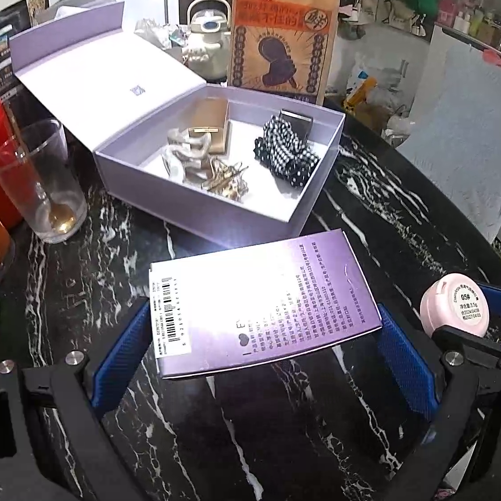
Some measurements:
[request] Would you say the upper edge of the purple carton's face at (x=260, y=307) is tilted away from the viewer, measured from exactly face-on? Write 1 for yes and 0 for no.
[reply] 1
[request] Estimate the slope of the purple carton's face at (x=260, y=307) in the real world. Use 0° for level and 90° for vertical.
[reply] 8 degrees
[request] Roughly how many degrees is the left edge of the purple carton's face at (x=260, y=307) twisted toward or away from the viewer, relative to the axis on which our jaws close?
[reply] toward the viewer by 1 degree
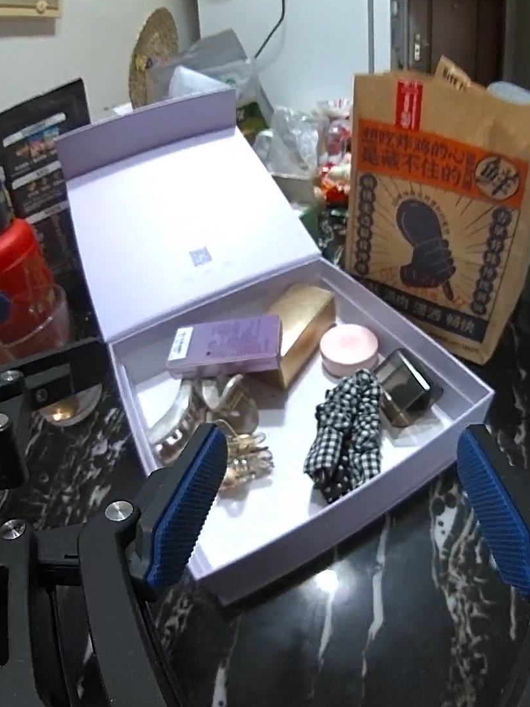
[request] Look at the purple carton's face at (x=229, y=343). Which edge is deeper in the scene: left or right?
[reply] the left edge
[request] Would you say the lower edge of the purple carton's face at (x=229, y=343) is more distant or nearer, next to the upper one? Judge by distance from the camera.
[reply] nearer
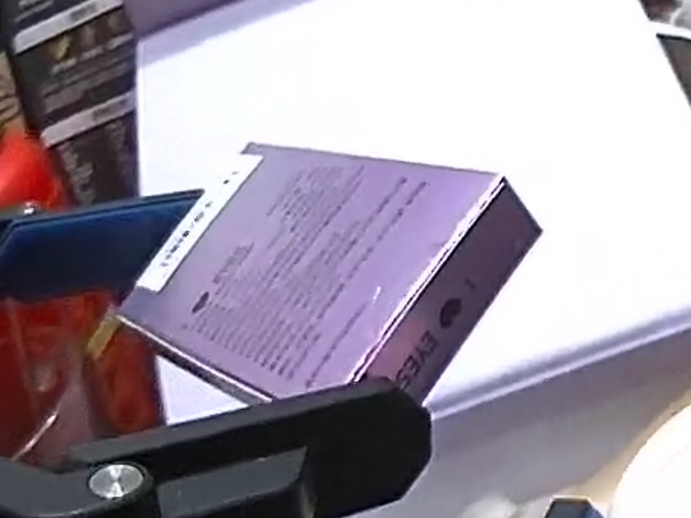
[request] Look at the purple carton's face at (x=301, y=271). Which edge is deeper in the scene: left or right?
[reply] the left edge
